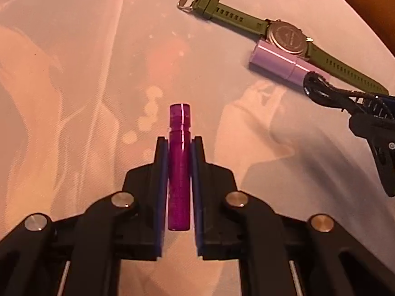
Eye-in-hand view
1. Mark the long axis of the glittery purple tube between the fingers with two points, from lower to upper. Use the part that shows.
179,230 and 179,103
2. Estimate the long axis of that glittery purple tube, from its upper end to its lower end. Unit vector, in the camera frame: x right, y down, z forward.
(0.02, 0.95, -0.32)
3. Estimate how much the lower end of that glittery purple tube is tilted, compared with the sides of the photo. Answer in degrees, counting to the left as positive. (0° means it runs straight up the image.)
0
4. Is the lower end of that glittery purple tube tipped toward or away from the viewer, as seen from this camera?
Toward.
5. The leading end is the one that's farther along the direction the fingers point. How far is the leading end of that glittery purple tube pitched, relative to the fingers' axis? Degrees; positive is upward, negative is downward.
42
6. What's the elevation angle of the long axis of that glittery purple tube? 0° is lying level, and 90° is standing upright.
3°.
